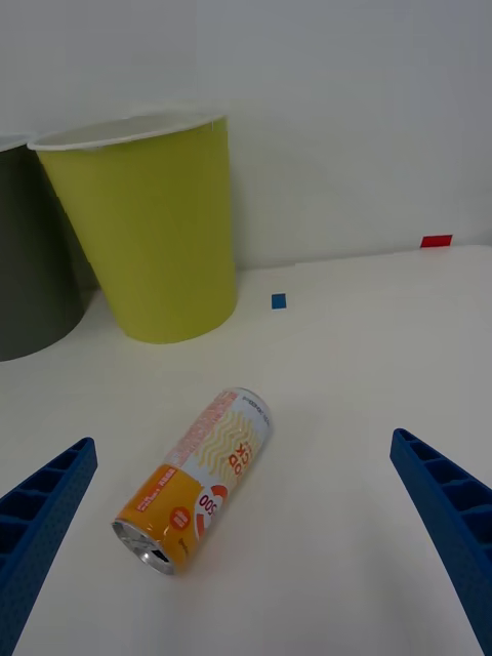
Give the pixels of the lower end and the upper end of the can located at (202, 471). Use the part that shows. (141, 560) and (255, 394)
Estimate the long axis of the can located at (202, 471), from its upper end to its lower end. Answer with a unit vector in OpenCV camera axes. (-0.47, 0.56, -0.68)
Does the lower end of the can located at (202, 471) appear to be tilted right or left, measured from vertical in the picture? left
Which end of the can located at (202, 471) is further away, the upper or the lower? upper
